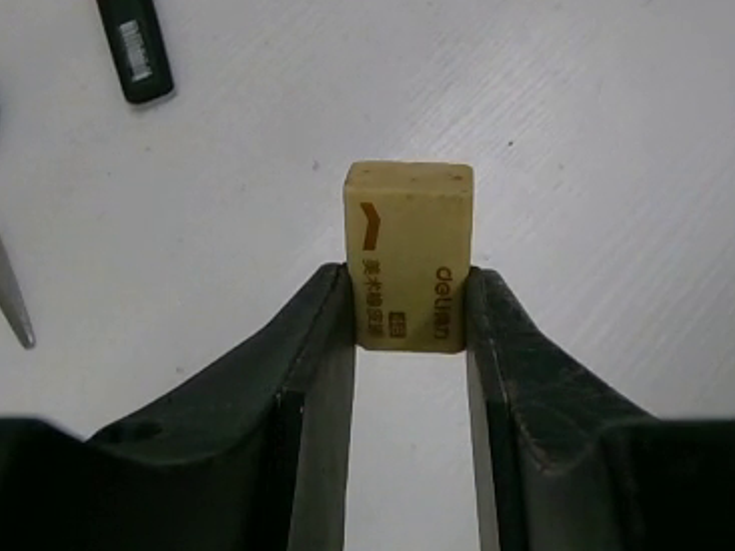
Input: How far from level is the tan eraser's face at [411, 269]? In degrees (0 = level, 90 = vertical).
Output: 48°
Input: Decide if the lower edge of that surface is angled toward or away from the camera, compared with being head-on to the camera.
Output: away from the camera
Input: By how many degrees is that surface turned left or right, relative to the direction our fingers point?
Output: 3° left
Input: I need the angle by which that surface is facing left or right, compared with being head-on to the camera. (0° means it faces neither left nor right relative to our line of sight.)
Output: 6° left
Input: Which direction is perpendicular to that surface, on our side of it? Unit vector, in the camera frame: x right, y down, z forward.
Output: x=-0.13, y=0.53, z=-0.84
